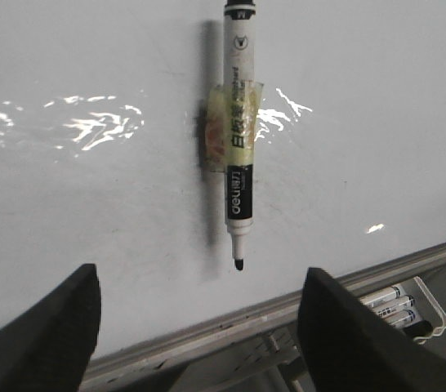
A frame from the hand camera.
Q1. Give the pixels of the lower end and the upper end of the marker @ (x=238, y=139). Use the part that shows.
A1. (x=239, y=269) and (x=236, y=0)

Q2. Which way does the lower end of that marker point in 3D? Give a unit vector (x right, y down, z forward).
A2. [0.02, 0.98, 0.20]

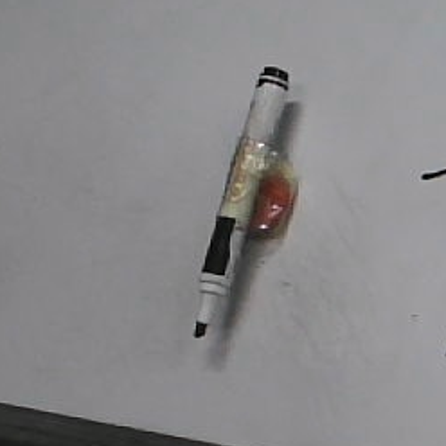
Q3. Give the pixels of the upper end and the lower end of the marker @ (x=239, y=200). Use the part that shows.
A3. (x=277, y=68) and (x=198, y=337)

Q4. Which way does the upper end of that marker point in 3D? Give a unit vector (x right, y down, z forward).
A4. [0.26, -0.96, 0.13]

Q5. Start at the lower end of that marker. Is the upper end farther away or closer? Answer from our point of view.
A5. Farther away.

